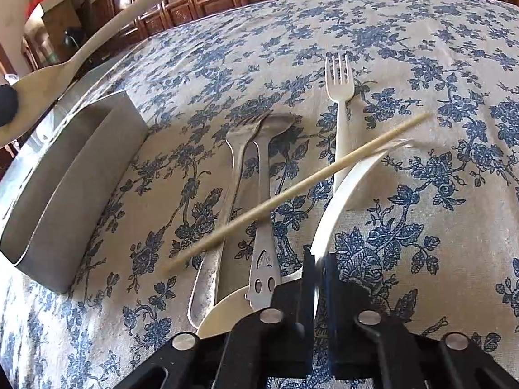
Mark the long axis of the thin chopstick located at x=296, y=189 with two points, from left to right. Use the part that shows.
x=164, y=268 and x=430, y=113

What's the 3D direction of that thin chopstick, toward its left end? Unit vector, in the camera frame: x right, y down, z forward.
(-0.87, 0.50, 0.00)

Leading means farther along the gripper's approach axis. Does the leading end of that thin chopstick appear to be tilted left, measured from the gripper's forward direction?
No.

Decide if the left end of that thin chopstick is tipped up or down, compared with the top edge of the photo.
Down.

